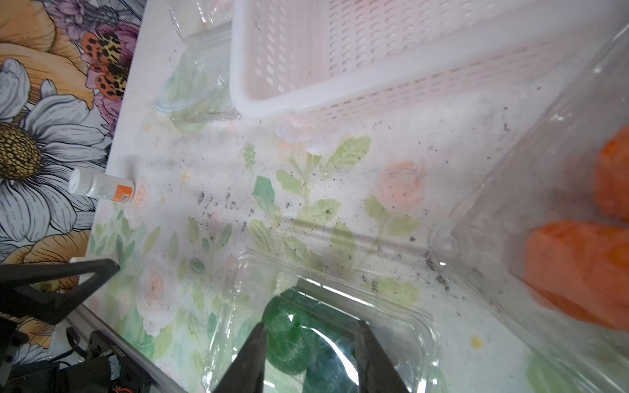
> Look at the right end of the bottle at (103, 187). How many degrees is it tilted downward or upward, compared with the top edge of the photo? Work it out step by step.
Ends: right (133, 193); left (69, 179)
Result: down by 12 deg
